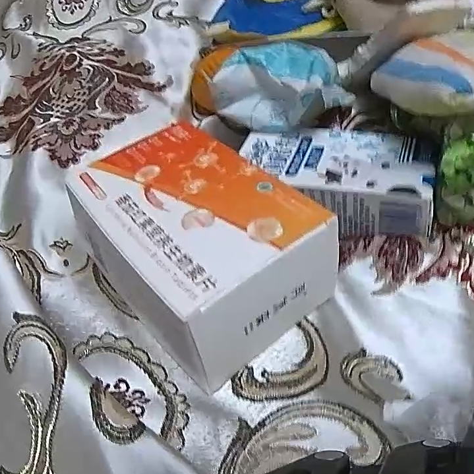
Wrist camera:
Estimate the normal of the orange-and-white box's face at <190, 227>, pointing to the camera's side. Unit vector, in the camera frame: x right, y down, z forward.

[-0.11, -0.76, -0.64]

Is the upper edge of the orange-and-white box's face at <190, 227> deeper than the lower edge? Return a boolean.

true

